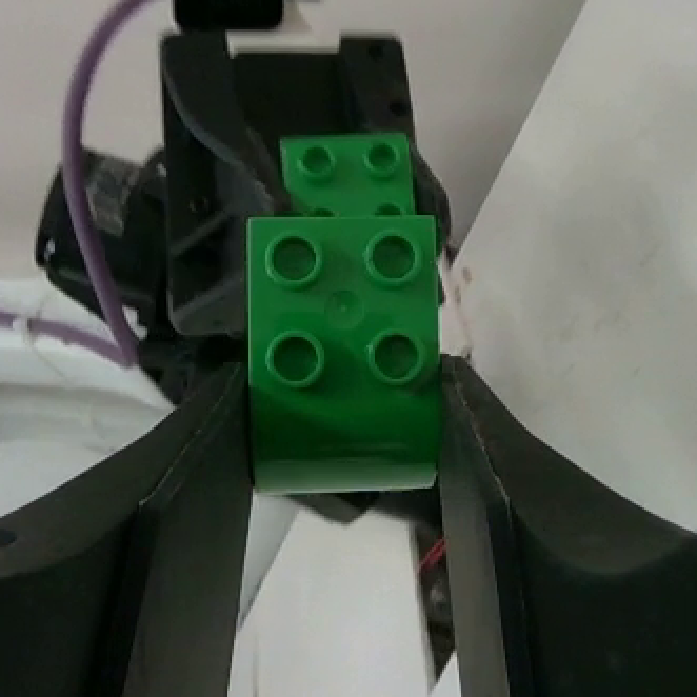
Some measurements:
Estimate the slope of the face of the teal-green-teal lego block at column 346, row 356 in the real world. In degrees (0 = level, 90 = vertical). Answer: 74 degrees.
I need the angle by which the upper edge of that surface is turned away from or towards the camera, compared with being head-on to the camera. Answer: Away by 6 degrees.
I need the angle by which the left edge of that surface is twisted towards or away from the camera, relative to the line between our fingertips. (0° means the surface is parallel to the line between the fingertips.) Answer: Towards by 2 degrees.
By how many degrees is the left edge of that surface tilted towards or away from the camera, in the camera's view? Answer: Away by 1 degree.
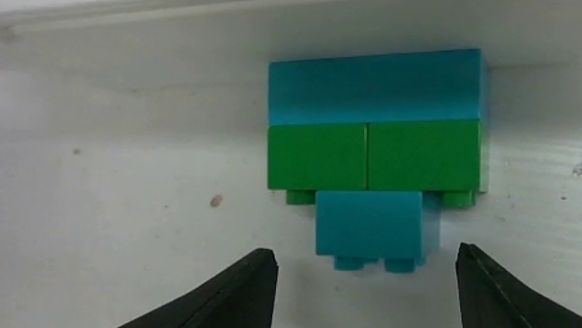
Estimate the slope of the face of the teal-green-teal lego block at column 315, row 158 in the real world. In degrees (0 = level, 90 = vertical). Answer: 1 degree.
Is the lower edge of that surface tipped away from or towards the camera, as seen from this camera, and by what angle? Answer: Towards by 4 degrees.
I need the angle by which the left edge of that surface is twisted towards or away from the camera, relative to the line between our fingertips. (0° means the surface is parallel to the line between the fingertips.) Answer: Away by 15 degrees.
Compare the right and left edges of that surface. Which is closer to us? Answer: Right.
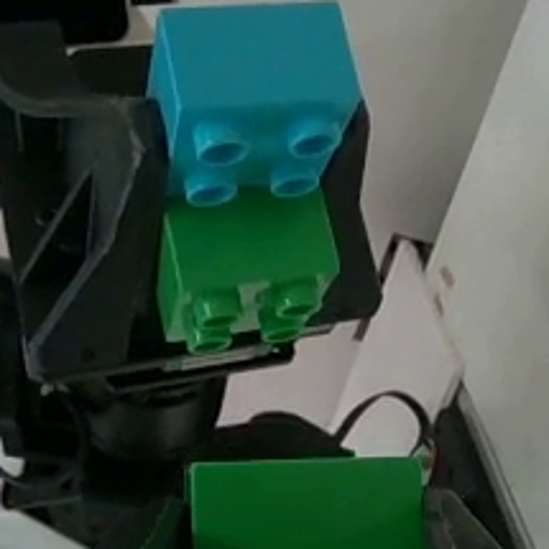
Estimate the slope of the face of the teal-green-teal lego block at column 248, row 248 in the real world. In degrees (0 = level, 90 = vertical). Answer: 85 degrees.
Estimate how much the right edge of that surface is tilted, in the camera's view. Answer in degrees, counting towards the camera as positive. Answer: -6
